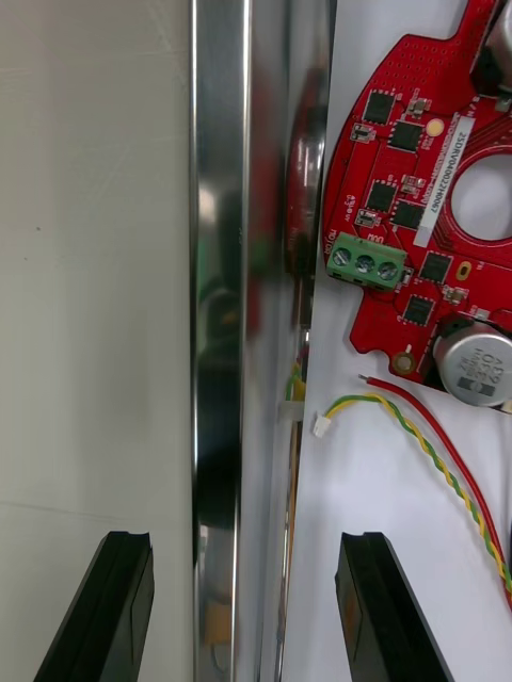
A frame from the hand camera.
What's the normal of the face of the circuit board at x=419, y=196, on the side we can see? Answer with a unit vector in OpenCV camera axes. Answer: [-0.25, 0.23, -0.94]
